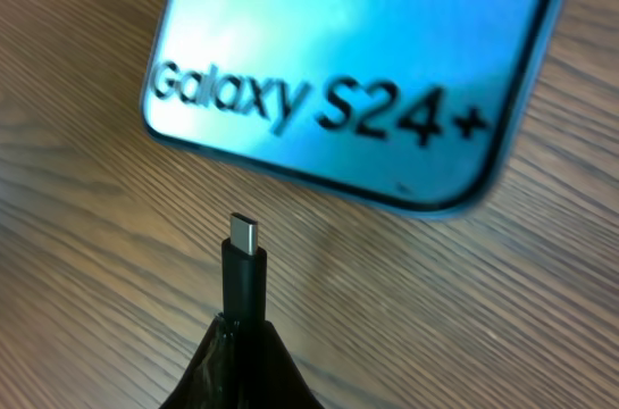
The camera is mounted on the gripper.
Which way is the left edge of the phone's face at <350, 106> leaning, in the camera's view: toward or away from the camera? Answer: Away
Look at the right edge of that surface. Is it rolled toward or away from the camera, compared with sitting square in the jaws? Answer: Toward
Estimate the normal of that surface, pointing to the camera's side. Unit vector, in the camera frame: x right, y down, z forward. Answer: x=-0.42, y=-0.06, z=-0.90
